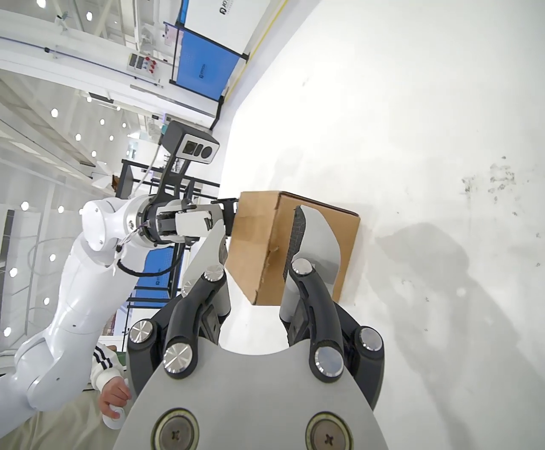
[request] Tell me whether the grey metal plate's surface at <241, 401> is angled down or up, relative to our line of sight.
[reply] Up.
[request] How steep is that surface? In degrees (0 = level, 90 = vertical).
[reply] 73 deg.
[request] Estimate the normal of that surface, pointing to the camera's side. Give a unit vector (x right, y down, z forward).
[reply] (0.09, -0.89, -0.44)
